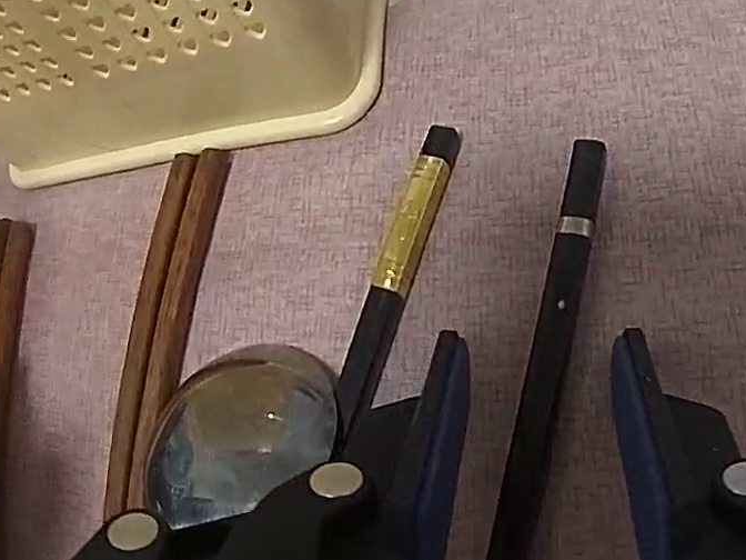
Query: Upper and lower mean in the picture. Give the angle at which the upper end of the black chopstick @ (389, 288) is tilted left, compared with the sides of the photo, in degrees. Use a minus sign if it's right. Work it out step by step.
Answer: Ends: upper (446, 126); lower (336, 451)
Result: -19
